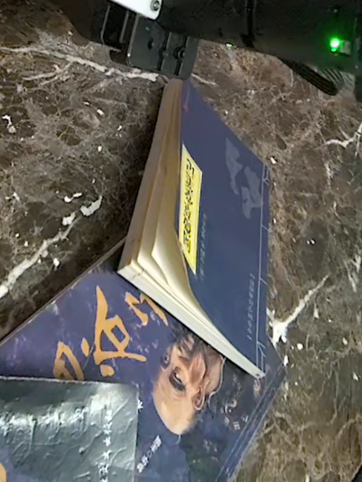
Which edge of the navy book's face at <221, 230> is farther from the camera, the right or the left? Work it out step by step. Normal (right, down, forward): [0.77, -0.32, -0.55]
Result: the right edge
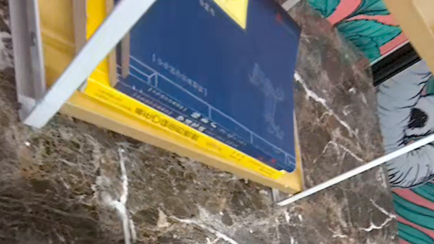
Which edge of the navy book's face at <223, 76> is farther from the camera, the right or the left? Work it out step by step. Normal (right, down, forward): [0.71, -0.31, -0.63]
Result: the right edge
